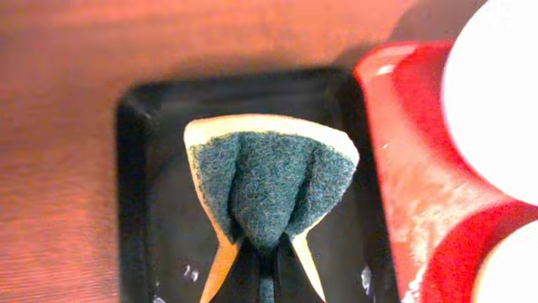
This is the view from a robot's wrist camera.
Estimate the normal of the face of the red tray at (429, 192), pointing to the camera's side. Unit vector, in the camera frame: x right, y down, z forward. (0.03, -0.18, -0.98)
